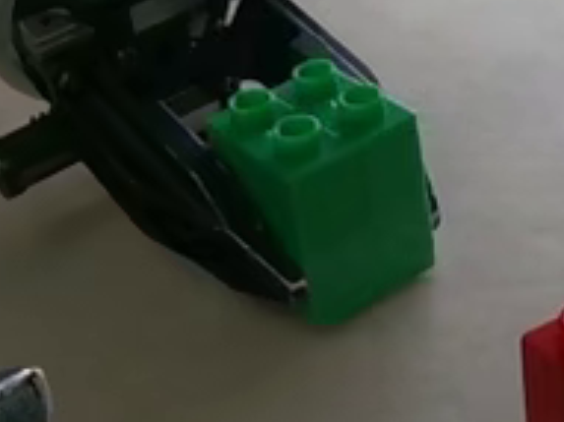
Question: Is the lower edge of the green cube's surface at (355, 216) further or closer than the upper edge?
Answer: Further

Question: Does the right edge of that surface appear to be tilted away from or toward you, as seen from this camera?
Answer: Away

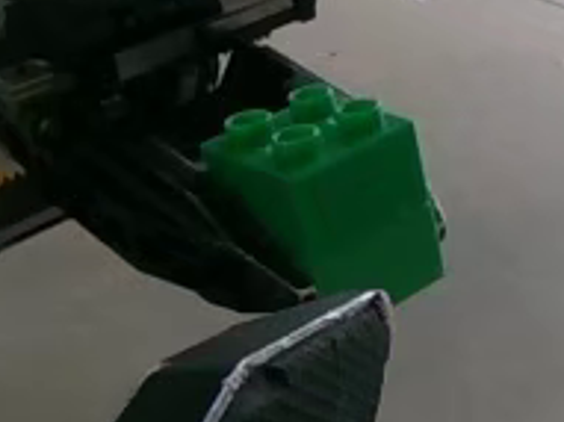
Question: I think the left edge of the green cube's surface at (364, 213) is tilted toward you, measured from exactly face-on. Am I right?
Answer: Yes

